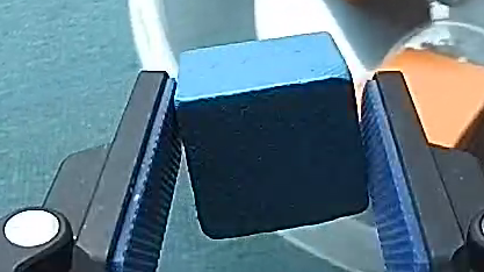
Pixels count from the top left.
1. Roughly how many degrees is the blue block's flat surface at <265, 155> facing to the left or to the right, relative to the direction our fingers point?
7 deg right
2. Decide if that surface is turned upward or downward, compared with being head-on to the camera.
down
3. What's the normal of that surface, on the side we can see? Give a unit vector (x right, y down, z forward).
(0.07, 0.50, -0.86)
